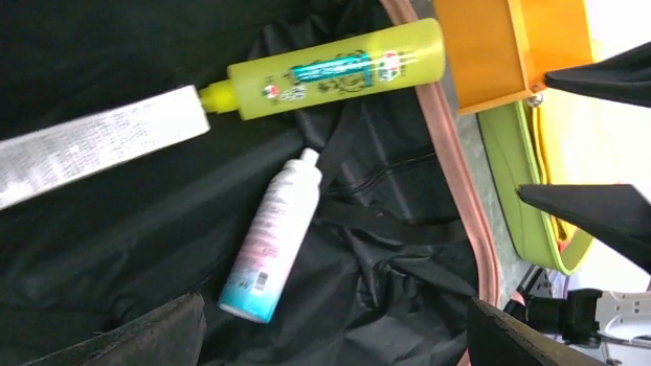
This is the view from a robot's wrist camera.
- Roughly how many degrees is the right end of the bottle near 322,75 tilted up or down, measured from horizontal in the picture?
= 13 degrees up
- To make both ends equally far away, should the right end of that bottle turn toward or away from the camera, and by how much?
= turn it 5 degrees toward the camera
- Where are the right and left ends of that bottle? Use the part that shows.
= 444,48 and 202,102
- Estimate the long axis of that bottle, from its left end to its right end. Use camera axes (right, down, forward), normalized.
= (0.97, -0.23, 0.03)
